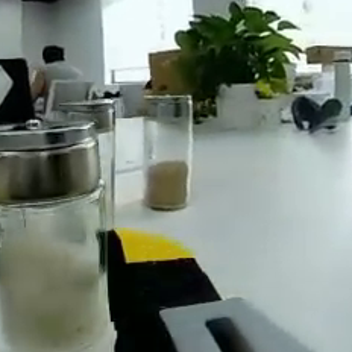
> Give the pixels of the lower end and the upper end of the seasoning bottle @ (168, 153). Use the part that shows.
(162, 210) and (171, 95)
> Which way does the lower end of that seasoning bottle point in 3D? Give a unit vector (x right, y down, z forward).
[-0.08, 0.96, 0.26]
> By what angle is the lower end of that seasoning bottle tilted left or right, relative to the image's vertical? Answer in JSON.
{"direction": "left", "degrees": 4}
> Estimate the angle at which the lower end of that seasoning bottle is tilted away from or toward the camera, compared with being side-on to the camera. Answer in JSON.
{"direction": "away", "degrees": 11}
